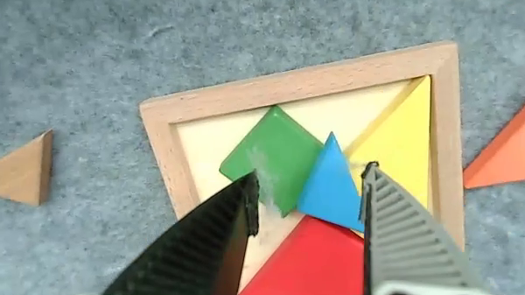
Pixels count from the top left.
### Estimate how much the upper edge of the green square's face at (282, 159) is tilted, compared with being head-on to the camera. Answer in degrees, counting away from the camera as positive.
-24

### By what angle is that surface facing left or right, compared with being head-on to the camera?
3° left

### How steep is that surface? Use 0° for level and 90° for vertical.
4°

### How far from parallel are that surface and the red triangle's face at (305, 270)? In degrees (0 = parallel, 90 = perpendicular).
4°

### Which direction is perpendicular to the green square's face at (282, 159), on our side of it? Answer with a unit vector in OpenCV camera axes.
x=-0.10, y=0.37, z=-0.92

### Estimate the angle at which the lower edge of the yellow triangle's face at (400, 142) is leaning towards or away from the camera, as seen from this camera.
24° away from the camera

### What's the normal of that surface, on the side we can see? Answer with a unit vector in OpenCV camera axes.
x=-0.02, y=0.41, z=-0.91

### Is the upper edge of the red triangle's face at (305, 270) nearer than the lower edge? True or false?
true

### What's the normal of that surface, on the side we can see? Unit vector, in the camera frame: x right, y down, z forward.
x=-0.08, y=0.44, z=-0.90

